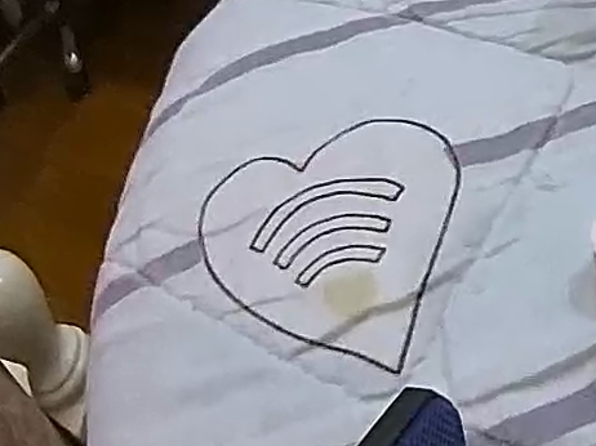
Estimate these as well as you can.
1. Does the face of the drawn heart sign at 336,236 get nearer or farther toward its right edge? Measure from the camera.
Nearer.
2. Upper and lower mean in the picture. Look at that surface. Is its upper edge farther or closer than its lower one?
Farther.
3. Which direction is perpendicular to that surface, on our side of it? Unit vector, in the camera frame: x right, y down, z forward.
(-0.38, -0.64, -0.67)
